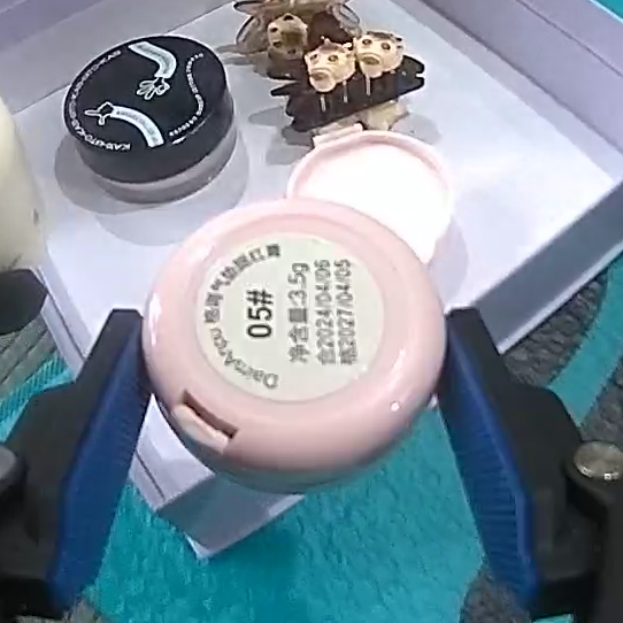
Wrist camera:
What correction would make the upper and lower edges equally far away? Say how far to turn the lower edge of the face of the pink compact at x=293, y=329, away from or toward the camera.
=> Turn it 25° away from the camera
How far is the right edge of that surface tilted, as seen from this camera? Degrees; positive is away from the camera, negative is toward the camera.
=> -1
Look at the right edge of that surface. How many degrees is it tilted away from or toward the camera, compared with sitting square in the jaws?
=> 1° toward
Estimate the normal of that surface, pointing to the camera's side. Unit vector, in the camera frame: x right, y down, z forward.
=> [0.01, -0.44, -0.90]
